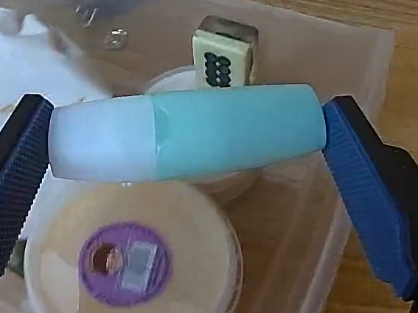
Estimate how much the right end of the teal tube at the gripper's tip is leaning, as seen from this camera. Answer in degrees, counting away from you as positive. 8
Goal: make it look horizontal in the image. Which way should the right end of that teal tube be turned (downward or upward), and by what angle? turn it down by 6°
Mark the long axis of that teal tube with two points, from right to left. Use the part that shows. (325, 116) and (48, 145)
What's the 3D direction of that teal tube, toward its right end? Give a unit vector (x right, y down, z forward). [0.98, -0.12, 0.17]
